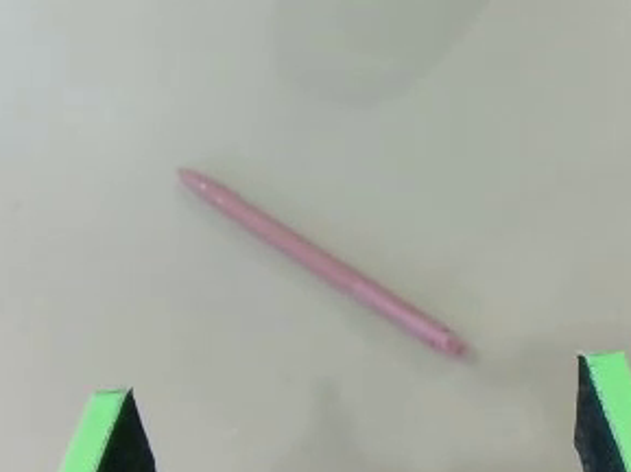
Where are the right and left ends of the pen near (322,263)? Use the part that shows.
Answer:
(466,352) and (179,172)
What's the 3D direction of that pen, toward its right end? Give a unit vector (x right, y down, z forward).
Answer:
(0.78, 0.48, -0.39)
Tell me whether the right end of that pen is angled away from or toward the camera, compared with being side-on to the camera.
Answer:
Toward the camera
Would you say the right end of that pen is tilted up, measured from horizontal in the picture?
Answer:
No
